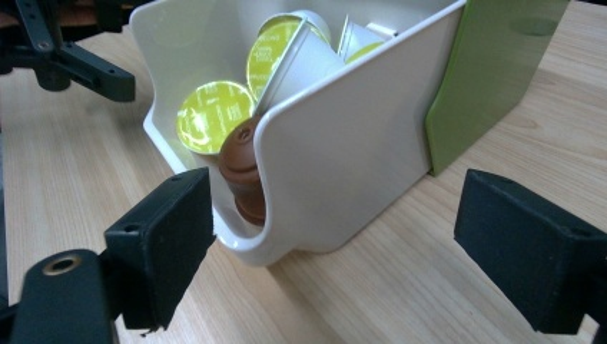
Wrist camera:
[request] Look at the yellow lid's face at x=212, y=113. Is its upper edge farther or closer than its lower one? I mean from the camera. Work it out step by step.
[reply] Normal (right, down, forward): [-0.12, -0.39, -0.91]
Result: farther
